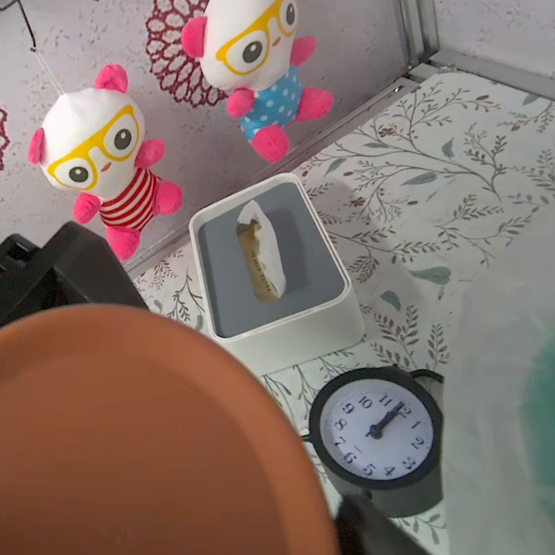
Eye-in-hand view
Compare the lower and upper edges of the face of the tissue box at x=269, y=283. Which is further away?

Upper.

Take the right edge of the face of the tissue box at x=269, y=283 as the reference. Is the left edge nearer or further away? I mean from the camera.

Further away.

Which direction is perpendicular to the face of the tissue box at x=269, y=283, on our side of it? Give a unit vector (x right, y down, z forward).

x=-0.34, y=-0.62, z=-0.71

